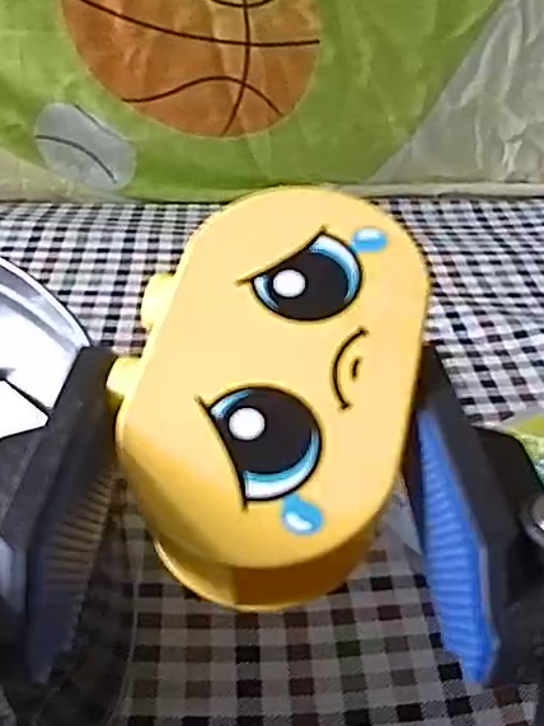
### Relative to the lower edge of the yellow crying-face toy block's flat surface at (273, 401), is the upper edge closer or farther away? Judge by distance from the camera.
Farther away.

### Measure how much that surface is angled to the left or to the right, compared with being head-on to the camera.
1° right.

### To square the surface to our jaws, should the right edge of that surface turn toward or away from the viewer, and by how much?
Turn it 1° away from the viewer.

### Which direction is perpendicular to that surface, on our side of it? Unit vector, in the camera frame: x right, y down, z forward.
(0.01, -0.44, -0.90)

